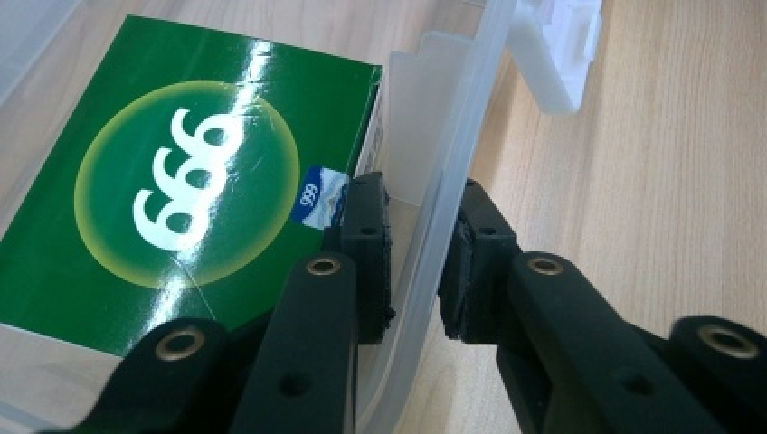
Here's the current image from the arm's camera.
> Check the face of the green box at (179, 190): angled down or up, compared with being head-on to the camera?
Up.
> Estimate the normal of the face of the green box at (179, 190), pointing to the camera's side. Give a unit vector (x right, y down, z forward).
[0.02, -0.29, -0.96]
